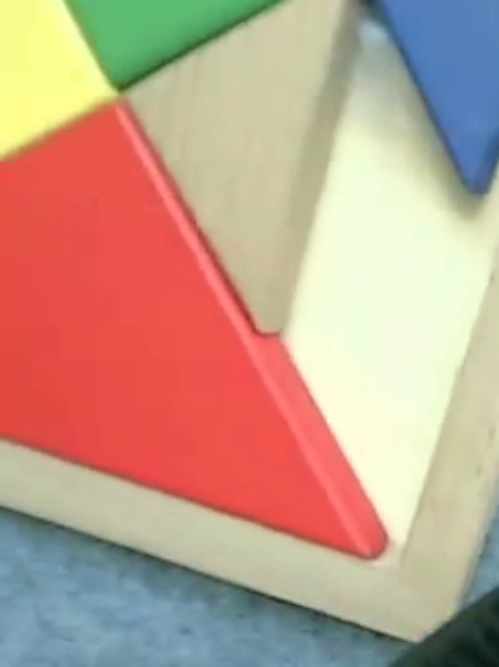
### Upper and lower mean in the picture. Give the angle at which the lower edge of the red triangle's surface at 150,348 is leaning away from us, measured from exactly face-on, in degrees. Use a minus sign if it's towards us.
7

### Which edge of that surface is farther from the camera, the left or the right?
Left

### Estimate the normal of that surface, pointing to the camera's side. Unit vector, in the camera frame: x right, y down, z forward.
(-0.47, 0.09, -0.88)

